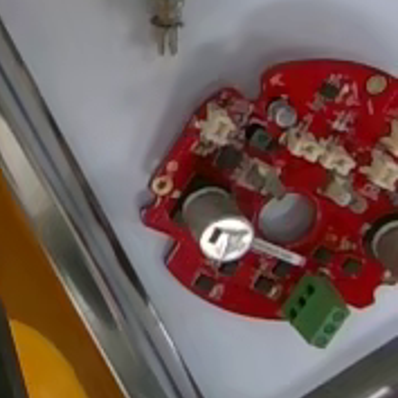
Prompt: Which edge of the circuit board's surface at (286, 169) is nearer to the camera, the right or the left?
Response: Left.

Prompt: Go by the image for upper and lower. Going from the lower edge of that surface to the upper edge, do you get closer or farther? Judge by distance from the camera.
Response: Closer.

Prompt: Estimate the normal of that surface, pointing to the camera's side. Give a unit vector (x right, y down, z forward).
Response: x=0.35, y=0.55, z=-0.76

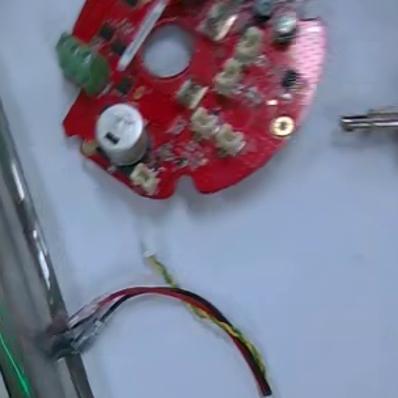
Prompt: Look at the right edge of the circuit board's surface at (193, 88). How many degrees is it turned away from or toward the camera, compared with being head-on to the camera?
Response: 5 deg toward.

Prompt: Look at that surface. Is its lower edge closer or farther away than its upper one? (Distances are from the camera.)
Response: Closer.

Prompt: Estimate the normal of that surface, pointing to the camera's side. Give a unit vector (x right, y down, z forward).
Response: x=-0.06, y=-0.28, z=-0.96

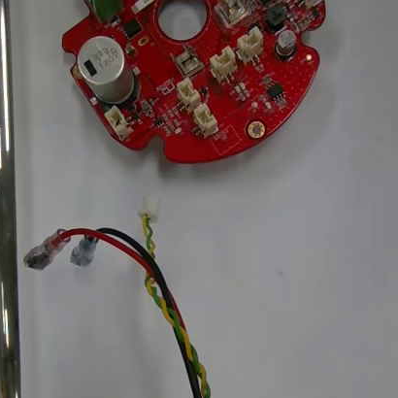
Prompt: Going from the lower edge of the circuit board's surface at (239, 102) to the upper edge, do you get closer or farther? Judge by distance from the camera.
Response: Farther.

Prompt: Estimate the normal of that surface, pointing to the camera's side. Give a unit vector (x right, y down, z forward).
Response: x=-0.08, y=-0.21, z=-0.98

